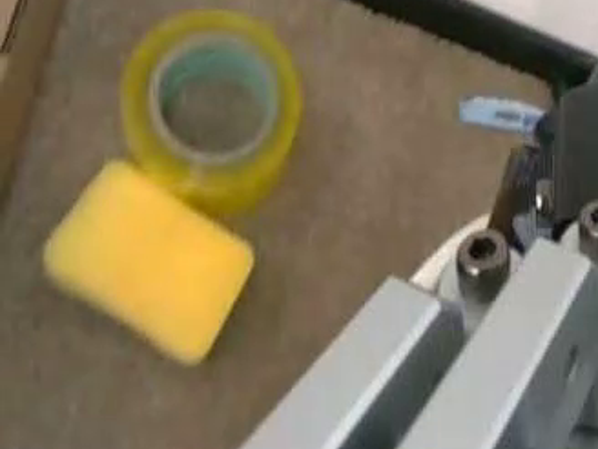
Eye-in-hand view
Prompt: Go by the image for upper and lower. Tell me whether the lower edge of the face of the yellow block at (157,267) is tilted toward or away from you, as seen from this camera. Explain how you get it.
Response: Normal (right, down, forward): [0.15, -0.19, -0.97]
Result: toward

